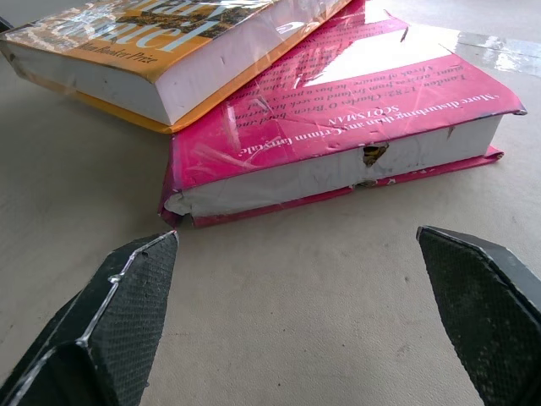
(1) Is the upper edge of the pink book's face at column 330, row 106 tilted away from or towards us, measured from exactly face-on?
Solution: away from us
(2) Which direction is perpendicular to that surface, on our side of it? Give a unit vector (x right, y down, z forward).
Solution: (-0.11, -0.66, -0.74)
